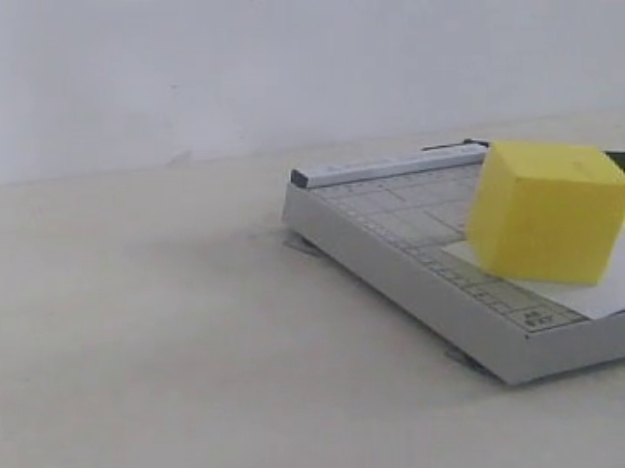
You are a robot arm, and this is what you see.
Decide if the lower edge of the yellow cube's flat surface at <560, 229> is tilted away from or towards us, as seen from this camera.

Away from us

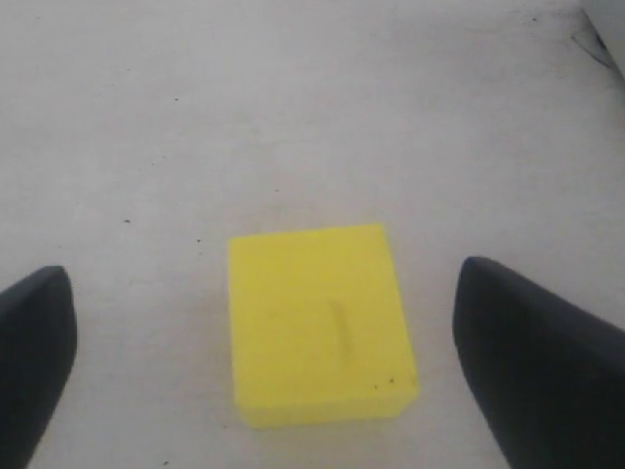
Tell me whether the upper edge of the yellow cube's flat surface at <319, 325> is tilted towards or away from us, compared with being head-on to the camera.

Away from us

